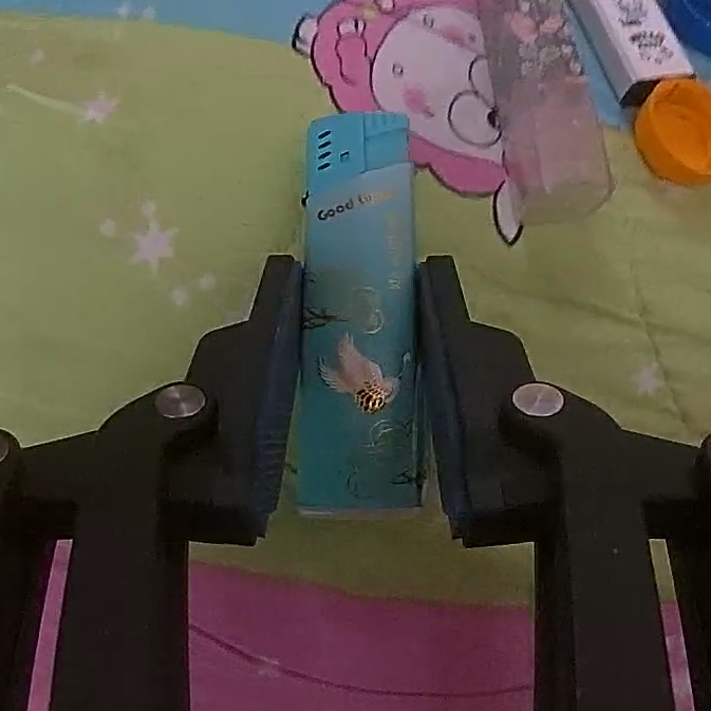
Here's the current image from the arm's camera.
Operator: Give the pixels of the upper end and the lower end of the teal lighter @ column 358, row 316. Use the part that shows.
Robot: column 358, row 113 and column 359, row 516
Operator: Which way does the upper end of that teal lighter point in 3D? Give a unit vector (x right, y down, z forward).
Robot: (0.00, -0.99, 0.17)
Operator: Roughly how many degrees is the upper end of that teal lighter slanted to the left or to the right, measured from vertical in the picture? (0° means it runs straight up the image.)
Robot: 0°
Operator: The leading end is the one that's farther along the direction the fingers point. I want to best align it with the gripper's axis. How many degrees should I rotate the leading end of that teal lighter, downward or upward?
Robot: Turn it down by 43°
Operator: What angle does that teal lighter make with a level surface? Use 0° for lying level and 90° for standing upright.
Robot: 3°
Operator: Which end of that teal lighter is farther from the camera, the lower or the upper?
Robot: Upper
